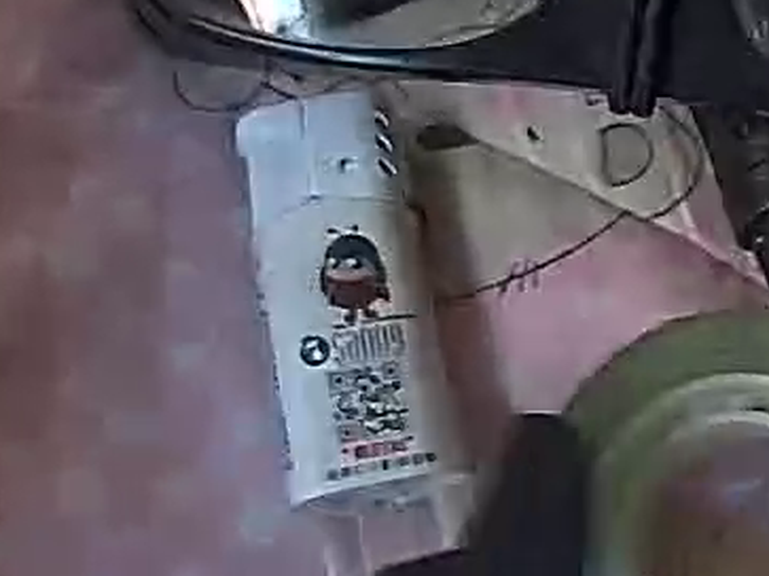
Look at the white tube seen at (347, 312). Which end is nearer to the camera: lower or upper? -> the lower end
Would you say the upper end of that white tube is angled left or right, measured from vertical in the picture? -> left
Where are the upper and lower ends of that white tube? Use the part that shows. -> (318, 96) and (385, 526)
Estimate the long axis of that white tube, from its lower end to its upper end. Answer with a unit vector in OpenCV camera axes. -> (-0.15, -0.91, 0.39)
